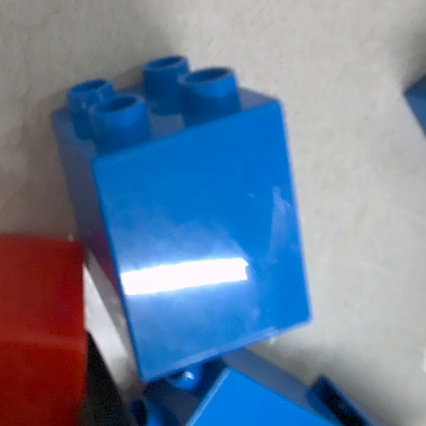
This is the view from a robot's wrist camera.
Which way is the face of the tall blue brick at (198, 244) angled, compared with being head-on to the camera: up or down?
Down.

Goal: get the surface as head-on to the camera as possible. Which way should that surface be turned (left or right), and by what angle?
Turn it left by 26 deg.

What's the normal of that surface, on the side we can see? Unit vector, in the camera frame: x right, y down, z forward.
(0.43, 0.34, -0.84)

